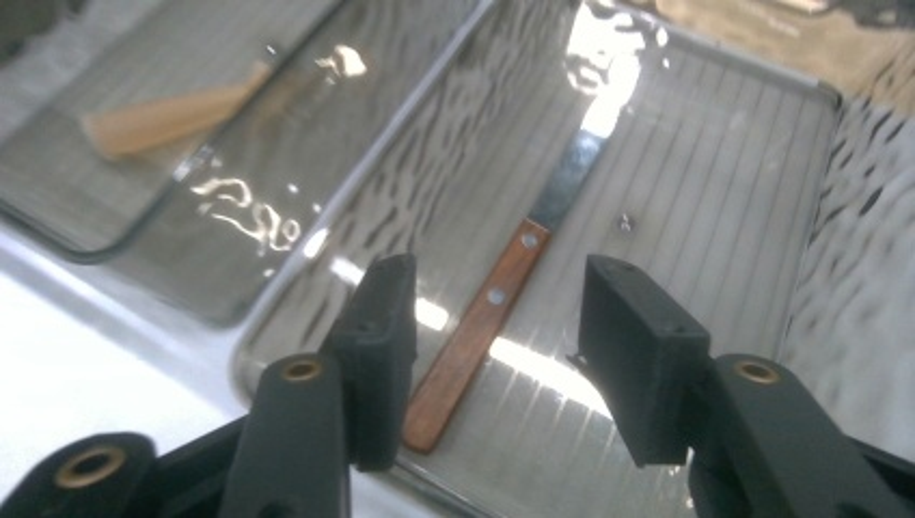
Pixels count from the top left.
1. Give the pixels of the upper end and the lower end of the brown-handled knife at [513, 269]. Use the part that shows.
[621, 84] and [408, 447]
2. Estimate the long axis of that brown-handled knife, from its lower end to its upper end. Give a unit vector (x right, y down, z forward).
x=0.51, y=-0.78, z=0.37
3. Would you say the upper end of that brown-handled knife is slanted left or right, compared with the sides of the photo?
right
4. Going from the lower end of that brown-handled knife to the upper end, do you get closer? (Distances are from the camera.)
no
